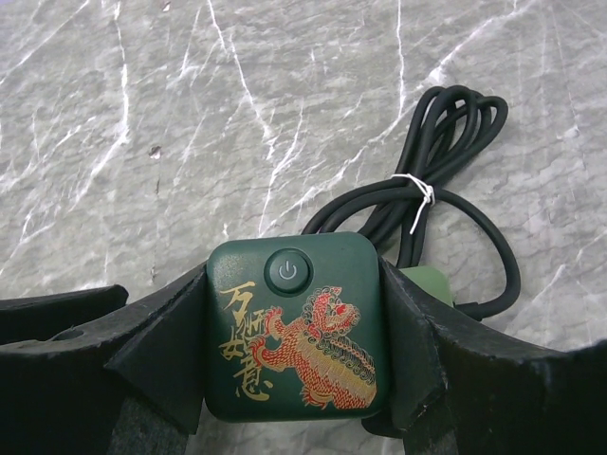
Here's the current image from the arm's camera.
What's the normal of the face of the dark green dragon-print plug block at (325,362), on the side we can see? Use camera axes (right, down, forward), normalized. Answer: (-0.04, -0.11, -0.99)
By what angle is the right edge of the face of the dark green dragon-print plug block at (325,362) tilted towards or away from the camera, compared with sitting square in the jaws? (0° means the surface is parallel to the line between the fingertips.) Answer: 0°.
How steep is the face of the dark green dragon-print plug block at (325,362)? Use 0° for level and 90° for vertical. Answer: 19°.
